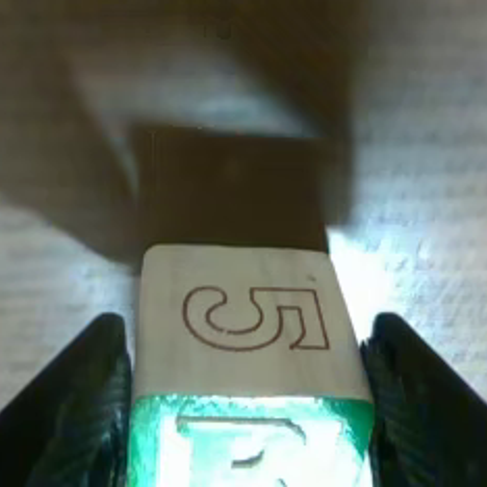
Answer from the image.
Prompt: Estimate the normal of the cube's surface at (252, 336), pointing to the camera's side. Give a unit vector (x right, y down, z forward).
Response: x=0.04, y=-0.78, z=-0.62

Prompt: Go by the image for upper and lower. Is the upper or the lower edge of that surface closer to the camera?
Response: lower

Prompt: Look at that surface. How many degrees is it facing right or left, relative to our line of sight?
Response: right by 4°

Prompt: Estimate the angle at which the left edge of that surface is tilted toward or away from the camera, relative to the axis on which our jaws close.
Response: toward by 1°

